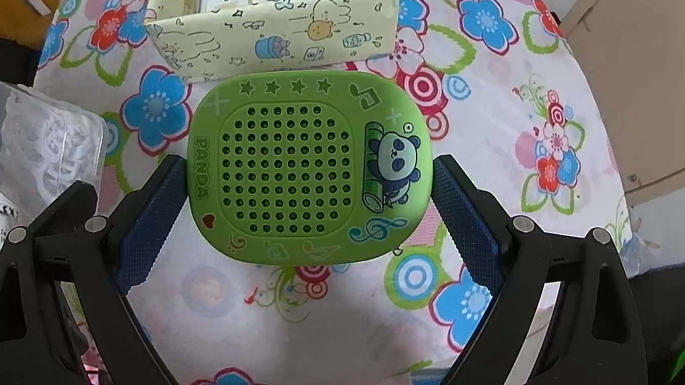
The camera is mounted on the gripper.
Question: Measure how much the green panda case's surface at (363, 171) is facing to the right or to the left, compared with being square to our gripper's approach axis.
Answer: 1° left

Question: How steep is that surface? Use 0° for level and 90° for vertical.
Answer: 12°

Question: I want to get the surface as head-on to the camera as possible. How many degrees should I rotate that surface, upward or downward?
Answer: turn it 2° up

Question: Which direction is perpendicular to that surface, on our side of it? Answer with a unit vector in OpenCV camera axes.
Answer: (0.09, 0.10, -0.99)

